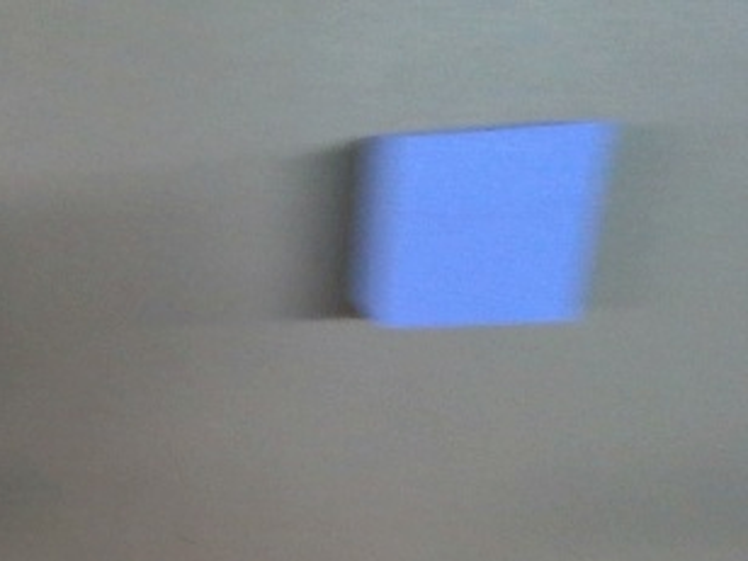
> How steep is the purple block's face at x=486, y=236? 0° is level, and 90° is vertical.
2°.
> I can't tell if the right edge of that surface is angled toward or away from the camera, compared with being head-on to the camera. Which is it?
Away from the camera.
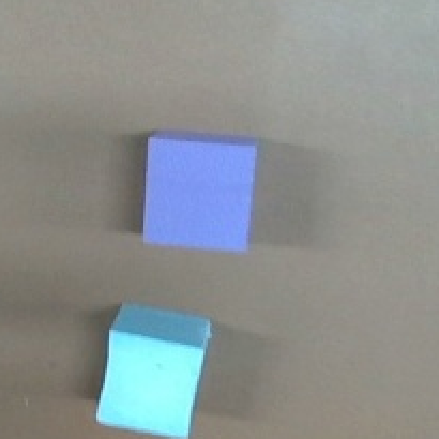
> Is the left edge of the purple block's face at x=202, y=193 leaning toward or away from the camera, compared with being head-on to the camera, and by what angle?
Away from the camera by 6°.
